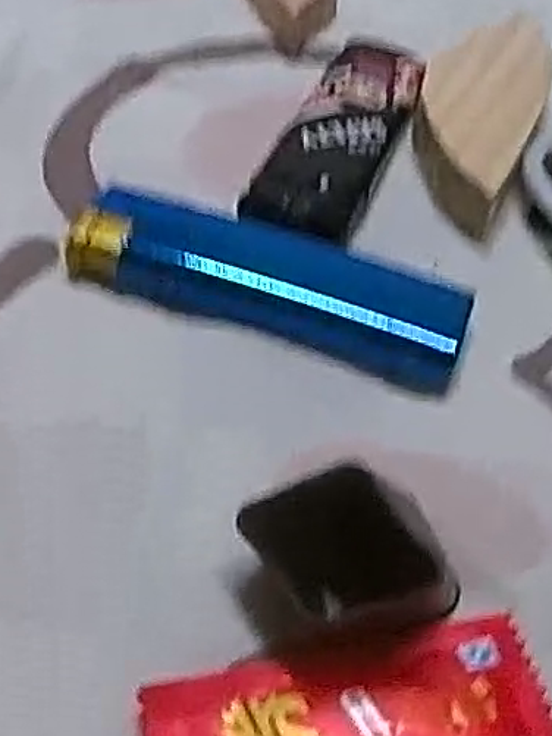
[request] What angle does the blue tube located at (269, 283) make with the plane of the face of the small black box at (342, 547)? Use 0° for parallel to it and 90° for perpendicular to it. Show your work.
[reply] Ends: right (466, 353); left (69, 221)
Axis, left to right (right, down, forward): [0.94, 0.33, -0.13]
Other normal: [-0.20, -0.36, -0.91]
Result: 11°.
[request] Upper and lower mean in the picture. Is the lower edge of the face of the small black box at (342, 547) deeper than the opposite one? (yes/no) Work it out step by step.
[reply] Normal (right, down, forward): [-0.20, -0.36, -0.91]
Result: No.
